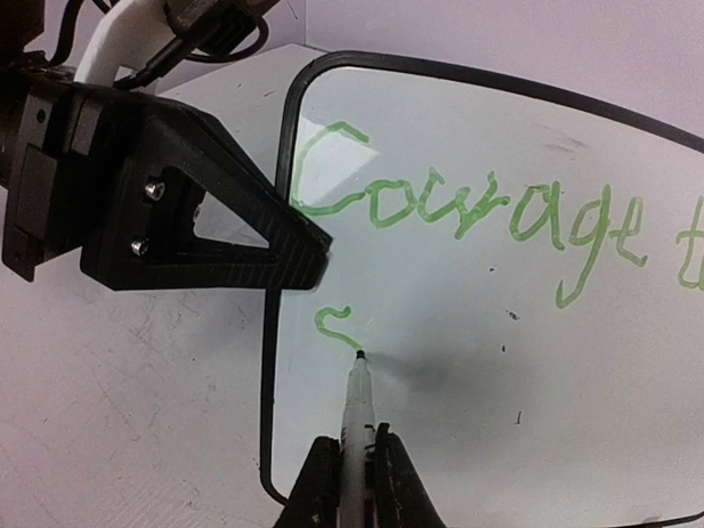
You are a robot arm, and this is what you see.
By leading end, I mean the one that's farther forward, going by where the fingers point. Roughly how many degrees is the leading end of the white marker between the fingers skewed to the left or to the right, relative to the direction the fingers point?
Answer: 2° right
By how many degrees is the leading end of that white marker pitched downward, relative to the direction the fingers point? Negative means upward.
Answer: 15
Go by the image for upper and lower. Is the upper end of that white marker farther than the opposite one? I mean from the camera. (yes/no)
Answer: yes
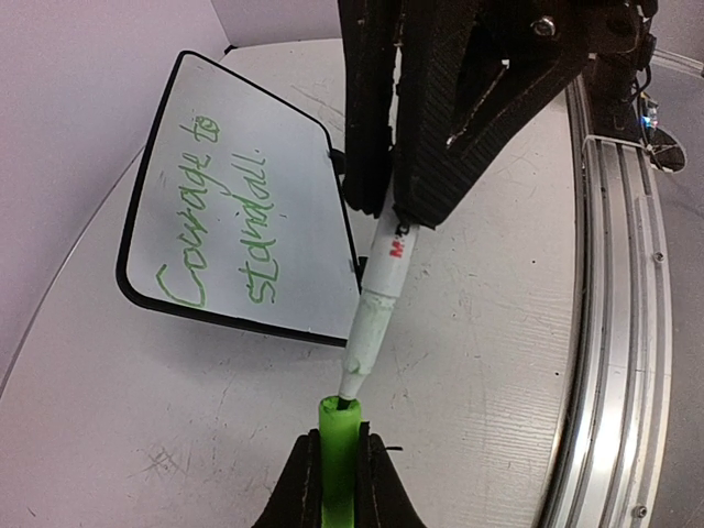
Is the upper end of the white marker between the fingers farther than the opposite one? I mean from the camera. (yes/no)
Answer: no
